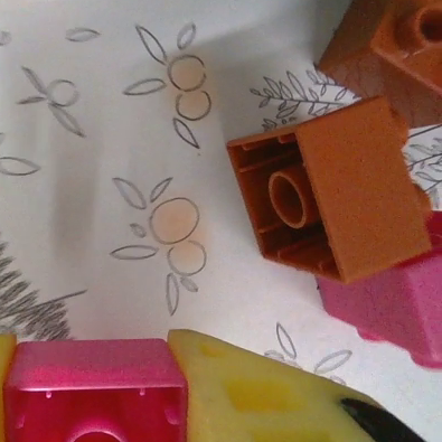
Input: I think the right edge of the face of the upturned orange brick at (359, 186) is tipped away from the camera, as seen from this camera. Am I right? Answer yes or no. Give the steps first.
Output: Normal (right, down, forward): (0.36, 0.08, -0.93)
Result: yes
